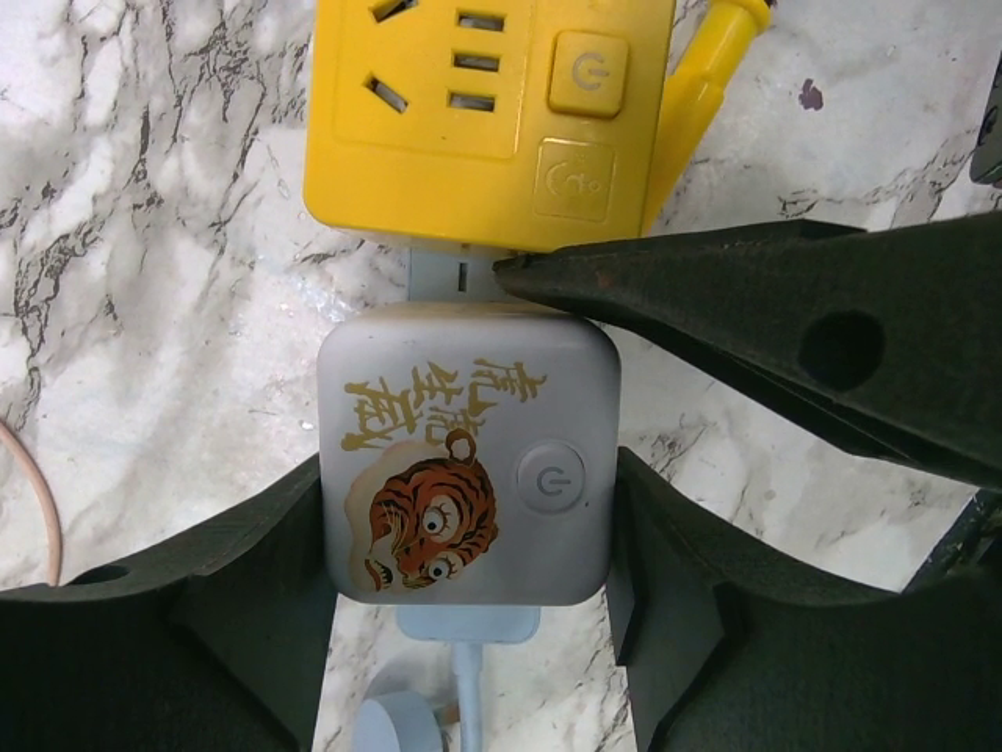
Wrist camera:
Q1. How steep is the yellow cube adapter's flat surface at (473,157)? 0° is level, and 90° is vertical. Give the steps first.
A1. Normal (right, down, forward): x=0.01, y=0.18, z=-0.98
Up: x=0.09, y=0.17, z=-0.98
Result: 5 degrees.

